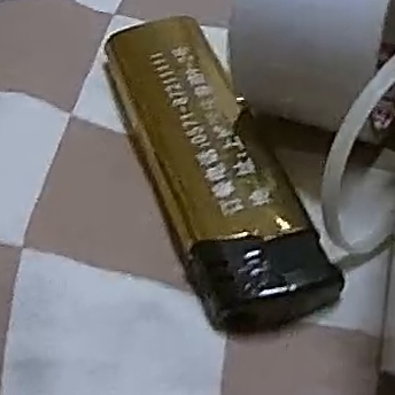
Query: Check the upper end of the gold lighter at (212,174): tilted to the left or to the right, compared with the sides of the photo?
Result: Left.
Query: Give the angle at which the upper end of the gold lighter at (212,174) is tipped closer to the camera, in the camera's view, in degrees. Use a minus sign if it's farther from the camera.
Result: -40
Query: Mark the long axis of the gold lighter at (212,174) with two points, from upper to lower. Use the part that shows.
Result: (136,22) and (289,325)
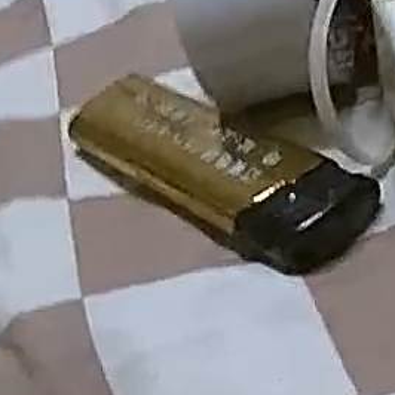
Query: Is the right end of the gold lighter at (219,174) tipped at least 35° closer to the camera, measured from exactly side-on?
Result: Yes.
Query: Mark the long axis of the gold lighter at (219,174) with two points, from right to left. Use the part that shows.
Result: (357,250) and (82,98)
